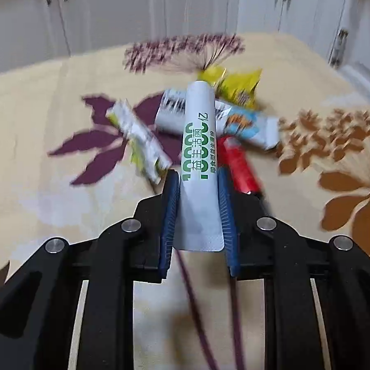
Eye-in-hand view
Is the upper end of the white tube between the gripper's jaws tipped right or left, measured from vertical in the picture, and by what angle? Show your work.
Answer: Ends: upper (201, 80); lower (197, 251)
Result: Right by 1 deg
